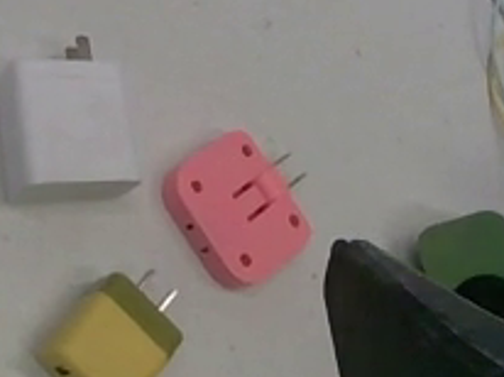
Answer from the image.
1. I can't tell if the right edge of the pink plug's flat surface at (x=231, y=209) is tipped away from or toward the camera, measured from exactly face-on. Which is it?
Away
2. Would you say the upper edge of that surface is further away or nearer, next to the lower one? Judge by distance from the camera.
Further away
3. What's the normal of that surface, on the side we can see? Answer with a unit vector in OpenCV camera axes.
[0.54, -0.29, -0.79]
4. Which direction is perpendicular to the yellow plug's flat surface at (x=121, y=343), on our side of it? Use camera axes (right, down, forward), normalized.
[0.51, -0.28, -0.81]
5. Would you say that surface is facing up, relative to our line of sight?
Yes
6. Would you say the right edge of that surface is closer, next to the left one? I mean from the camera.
No
